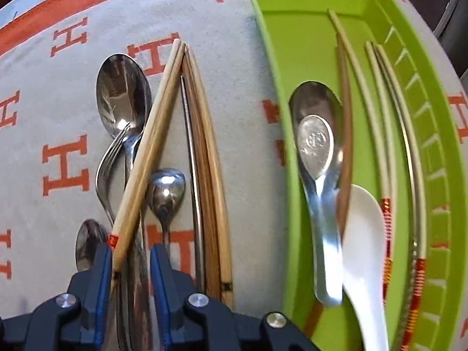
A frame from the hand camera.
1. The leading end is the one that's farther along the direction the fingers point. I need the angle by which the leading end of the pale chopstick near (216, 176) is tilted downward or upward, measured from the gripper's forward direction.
59° up
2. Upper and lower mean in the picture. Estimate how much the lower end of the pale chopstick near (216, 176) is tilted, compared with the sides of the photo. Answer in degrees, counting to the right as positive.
8
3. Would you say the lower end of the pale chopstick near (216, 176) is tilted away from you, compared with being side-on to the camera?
no
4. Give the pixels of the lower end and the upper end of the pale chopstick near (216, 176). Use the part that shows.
(227, 309) and (189, 46)
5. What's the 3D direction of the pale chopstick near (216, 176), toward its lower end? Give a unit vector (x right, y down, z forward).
x=0.16, y=0.95, z=-0.26
